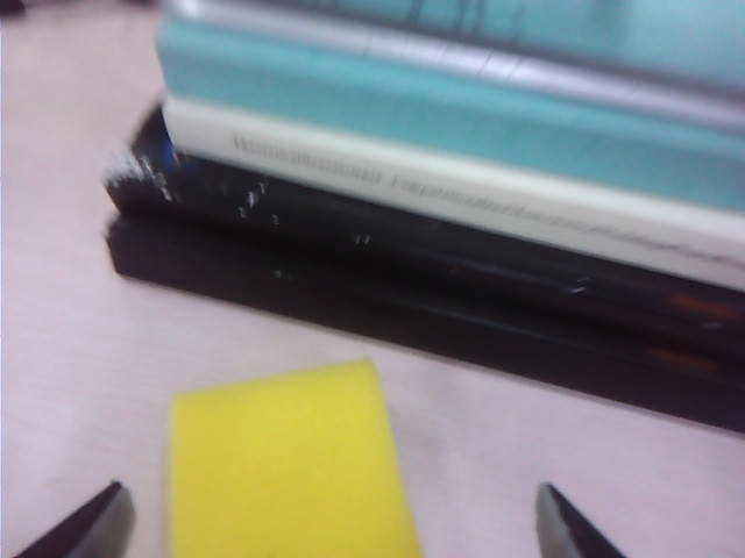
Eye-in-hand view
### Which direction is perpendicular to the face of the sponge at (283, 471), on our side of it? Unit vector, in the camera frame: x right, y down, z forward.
(0.08, -0.62, -0.78)

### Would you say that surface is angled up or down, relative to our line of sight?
up

